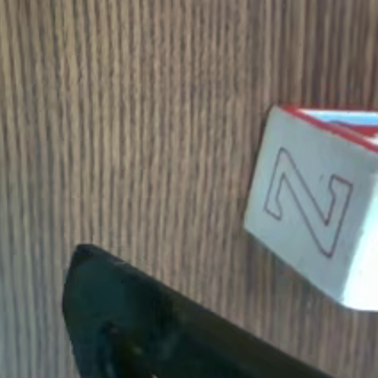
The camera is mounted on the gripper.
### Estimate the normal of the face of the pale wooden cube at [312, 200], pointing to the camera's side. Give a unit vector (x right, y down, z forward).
[-0.87, 0.00, -0.50]

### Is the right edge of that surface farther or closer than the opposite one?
closer

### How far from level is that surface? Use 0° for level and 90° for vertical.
89°

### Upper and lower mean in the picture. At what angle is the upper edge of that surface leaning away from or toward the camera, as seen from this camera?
1° toward the camera

